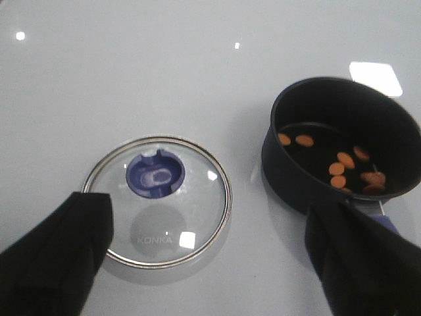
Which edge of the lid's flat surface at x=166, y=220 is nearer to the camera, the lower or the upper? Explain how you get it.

Normal (right, down, forward): (0.09, -0.54, -0.84)
Result: Lower.

